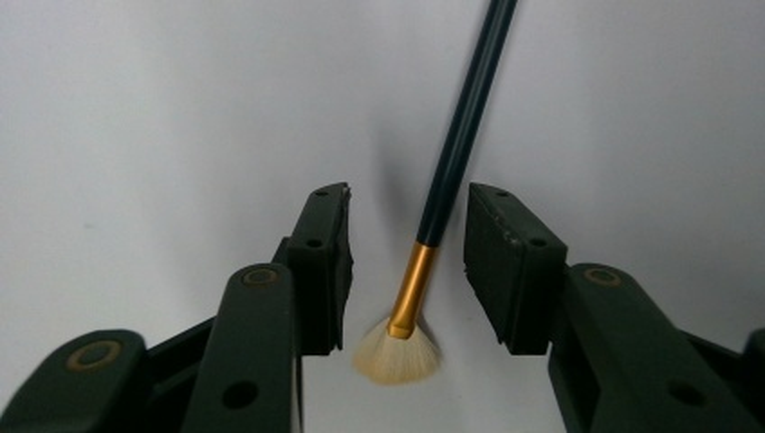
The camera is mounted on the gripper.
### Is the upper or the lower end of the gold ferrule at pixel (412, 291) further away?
the lower end

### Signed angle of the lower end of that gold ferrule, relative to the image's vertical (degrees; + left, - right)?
17

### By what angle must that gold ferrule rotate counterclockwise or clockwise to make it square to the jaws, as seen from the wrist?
turn it 14° counterclockwise

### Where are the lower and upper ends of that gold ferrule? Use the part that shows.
(398, 338) and (426, 245)

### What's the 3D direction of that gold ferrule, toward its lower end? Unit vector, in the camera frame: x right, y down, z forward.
(-0.23, 0.91, 0.33)

